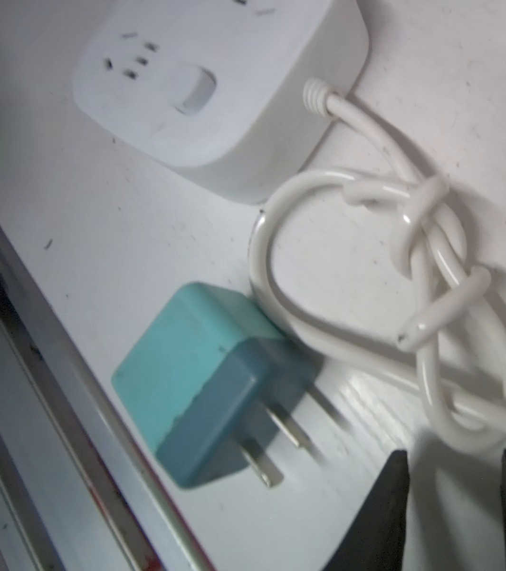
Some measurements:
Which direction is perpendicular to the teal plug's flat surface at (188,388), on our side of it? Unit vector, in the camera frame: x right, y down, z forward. x=-0.66, y=-0.23, z=-0.72
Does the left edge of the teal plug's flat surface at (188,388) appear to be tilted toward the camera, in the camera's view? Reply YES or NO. NO
